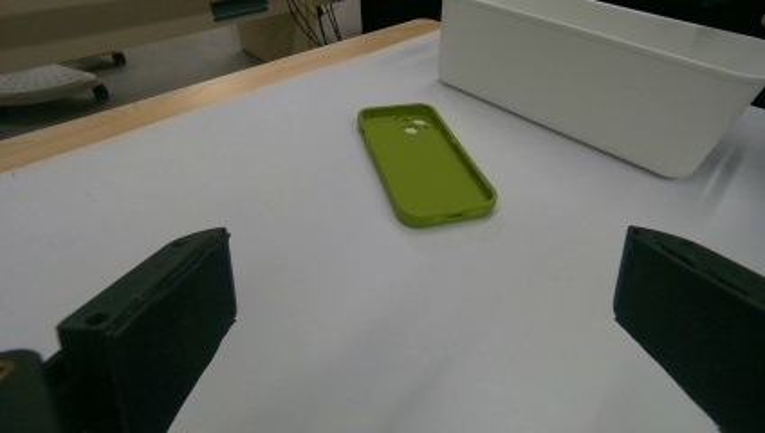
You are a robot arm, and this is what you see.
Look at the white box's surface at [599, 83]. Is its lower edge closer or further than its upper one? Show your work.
Normal (right, down, forward): [-0.69, 0.51, -0.51]
Result: further
